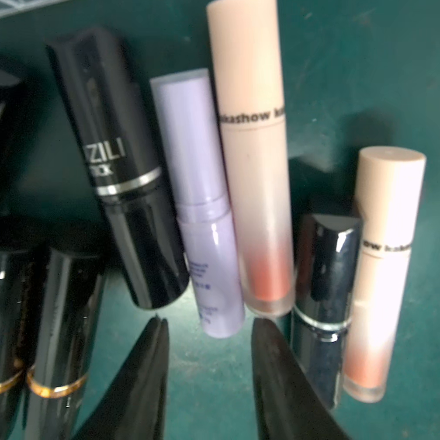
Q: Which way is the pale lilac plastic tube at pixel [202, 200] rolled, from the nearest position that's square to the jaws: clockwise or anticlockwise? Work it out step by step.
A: Ends: upper [180, 72]; lower [226, 336]
Axis, lower to upper (right, down, forward): [-0.15, -0.90, -0.41]
Fingers: [-0.03, -0.59, 0.81]
Result: Anticlockwise.
